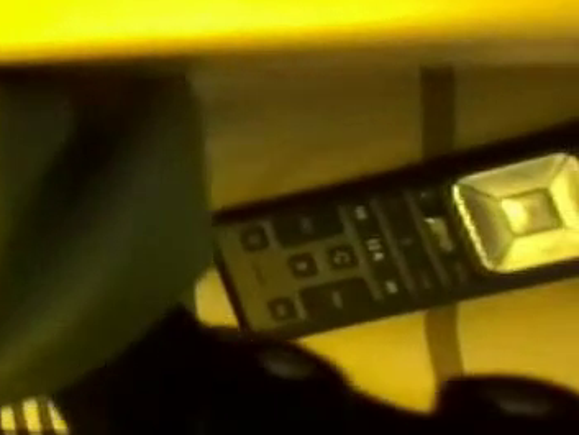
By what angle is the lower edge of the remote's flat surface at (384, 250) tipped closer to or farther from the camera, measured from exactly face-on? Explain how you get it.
Normal (right, down, forward): x=-0.24, y=0.04, z=-0.97
Result: Farther by 3 degrees
